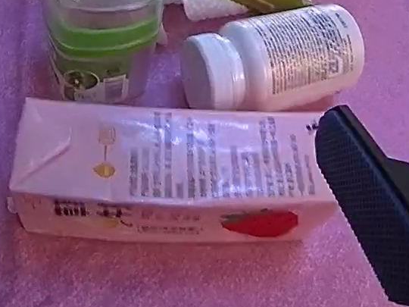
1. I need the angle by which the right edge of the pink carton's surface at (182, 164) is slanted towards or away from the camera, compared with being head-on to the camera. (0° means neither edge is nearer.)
away from the camera by 9°
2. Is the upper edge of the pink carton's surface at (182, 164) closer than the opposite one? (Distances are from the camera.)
no
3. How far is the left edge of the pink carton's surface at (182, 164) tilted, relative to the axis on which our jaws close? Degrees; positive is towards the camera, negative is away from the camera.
1
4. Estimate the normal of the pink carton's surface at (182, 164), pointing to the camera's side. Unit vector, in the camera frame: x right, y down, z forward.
[0.18, -0.44, -0.88]
